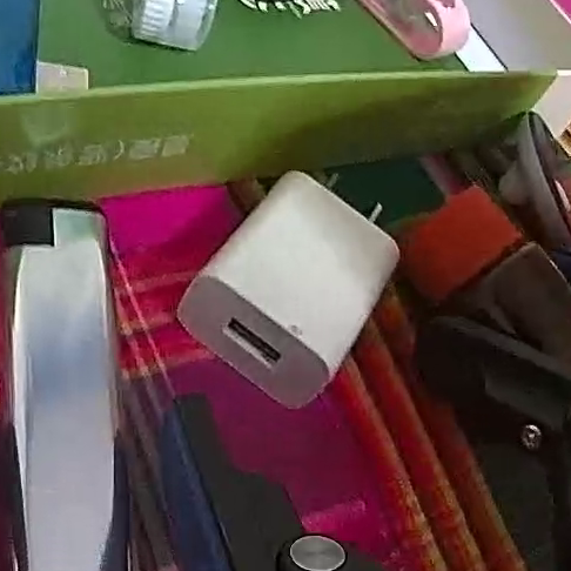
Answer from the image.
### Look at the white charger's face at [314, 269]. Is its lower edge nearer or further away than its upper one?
nearer

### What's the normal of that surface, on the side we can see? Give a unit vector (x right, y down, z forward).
(0.41, -0.51, -0.75)

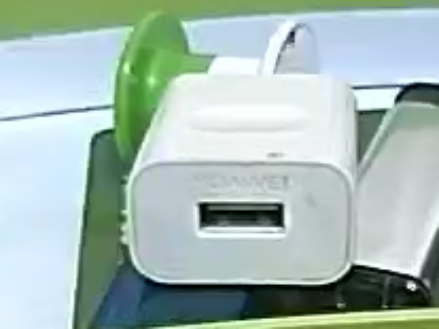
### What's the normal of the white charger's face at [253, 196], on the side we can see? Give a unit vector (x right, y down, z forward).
(-0.10, 0.26, -0.96)

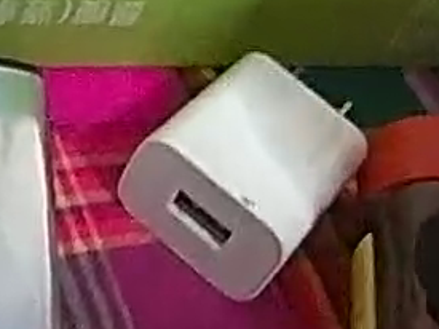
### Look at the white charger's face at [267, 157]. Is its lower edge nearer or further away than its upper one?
nearer

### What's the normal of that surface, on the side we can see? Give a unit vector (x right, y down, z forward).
(0.43, -0.60, -0.67)

